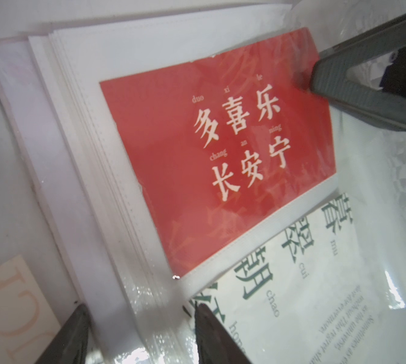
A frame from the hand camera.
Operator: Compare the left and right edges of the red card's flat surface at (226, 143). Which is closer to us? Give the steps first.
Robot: Normal (right, down, forward): [0.65, -0.07, -0.76]
Result: Left.
